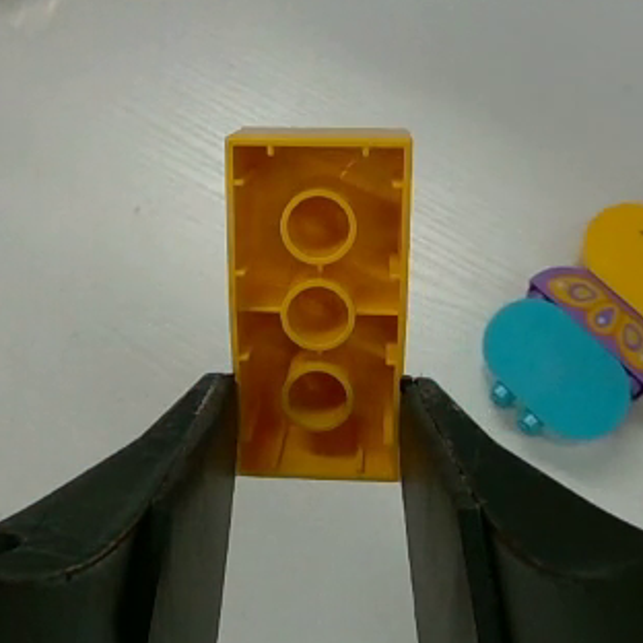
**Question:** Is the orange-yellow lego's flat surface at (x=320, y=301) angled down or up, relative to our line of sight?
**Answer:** Down.

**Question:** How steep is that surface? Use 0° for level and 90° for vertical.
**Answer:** 32°.

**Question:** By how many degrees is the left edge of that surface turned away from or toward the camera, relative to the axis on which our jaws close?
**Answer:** 2° away.

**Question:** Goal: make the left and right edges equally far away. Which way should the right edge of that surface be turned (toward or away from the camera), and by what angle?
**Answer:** Turn it 3° away from the camera.

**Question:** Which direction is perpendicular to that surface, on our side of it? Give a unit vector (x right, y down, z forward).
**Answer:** [-0.05, 0.31, -0.95]

